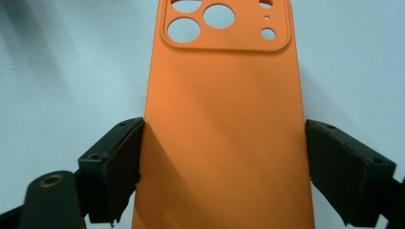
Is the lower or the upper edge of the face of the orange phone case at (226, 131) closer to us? lower
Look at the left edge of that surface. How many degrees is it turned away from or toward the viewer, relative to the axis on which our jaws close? away by 2 degrees
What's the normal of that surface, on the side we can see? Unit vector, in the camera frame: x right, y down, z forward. (-0.03, -0.26, -0.96)
